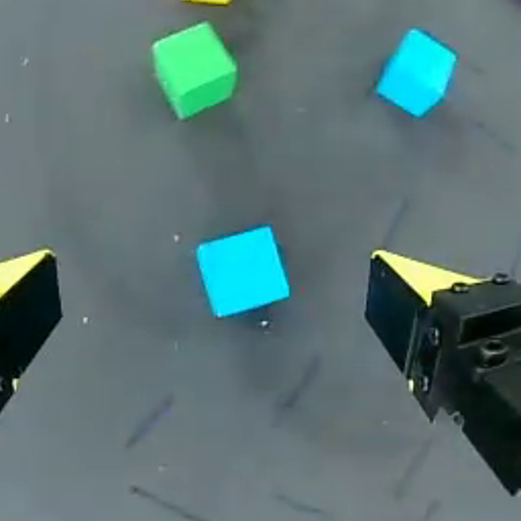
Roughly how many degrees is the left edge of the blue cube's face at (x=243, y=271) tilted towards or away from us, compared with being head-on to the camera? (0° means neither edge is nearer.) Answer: 3 degrees towards
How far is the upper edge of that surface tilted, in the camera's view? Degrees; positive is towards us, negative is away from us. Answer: -3
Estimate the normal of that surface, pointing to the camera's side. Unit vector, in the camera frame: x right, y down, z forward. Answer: [0.10, -0.08, -0.99]
